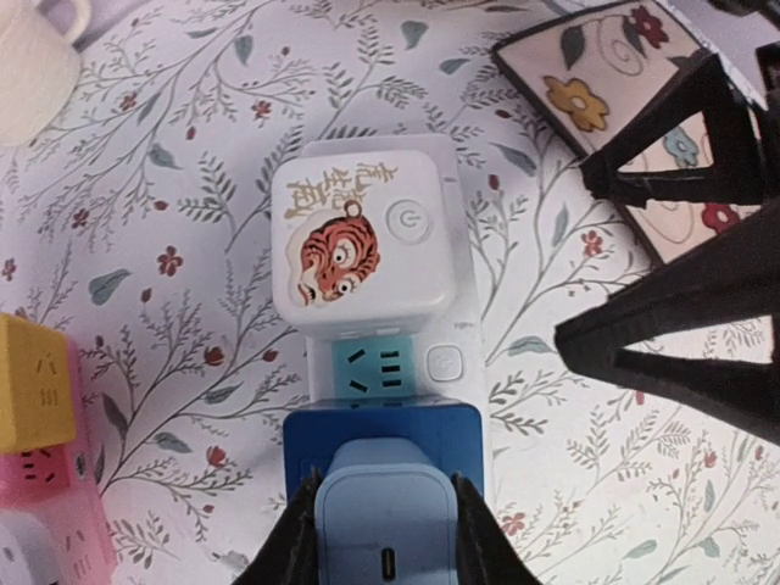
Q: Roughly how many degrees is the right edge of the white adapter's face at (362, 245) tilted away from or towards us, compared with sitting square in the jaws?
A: 4° away.
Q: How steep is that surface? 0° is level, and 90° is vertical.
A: 2°.
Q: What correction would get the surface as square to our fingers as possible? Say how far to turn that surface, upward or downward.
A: Turn it 38° down.
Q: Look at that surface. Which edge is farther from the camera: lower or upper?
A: Upper.
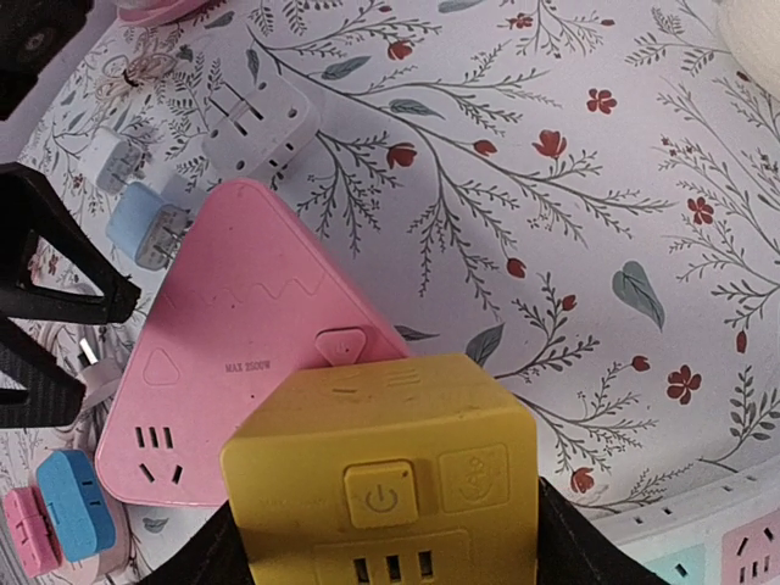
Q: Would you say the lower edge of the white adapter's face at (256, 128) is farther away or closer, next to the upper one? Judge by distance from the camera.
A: Closer.
